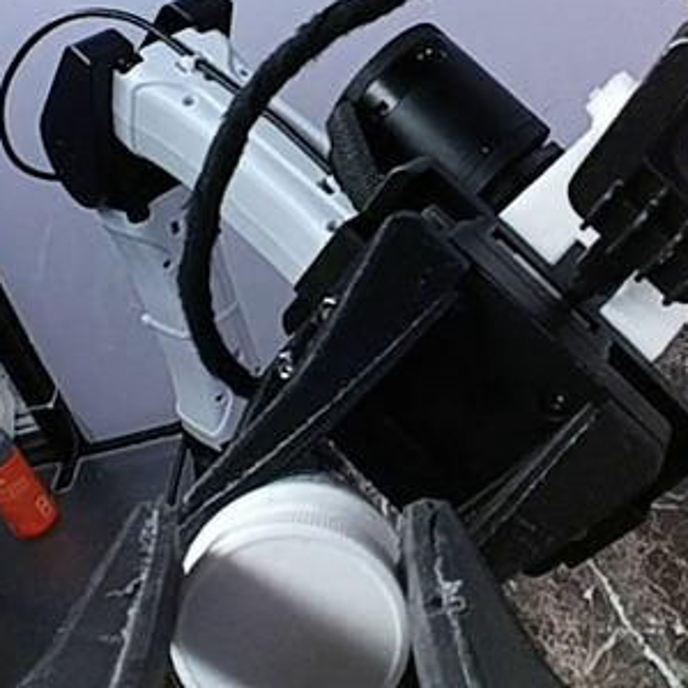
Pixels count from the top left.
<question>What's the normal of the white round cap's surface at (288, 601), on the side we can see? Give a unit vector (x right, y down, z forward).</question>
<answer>(0.00, -0.01, -1.00)</answer>
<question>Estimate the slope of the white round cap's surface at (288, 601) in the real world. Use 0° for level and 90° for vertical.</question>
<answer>59 deg</answer>
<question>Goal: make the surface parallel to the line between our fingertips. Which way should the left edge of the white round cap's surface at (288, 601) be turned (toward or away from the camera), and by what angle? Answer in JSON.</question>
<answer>{"turn": "toward", "degrees": 3}</answer>
